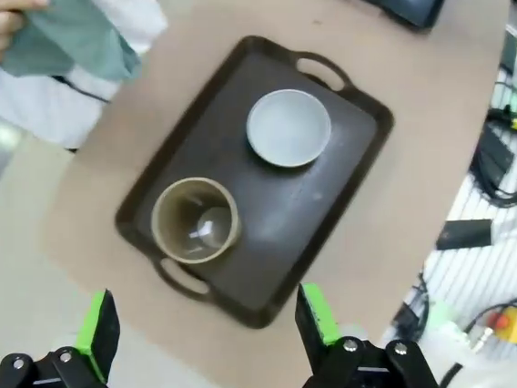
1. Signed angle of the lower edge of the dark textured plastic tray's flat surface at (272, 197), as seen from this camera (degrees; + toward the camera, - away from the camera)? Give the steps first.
Normal (right, down, forward): [-0.04, -0.16, -0.99]
Result: 9
